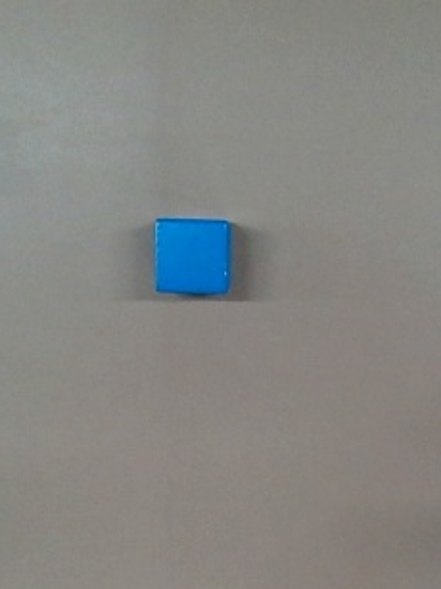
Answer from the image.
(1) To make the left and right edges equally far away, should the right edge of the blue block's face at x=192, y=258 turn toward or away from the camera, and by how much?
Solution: Turn it 6° away from the camera
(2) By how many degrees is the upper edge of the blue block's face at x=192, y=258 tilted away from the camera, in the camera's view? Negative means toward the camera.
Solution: -2
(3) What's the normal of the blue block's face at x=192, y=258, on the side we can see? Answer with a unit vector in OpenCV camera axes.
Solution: (-0.08, 0.09, -0.99)
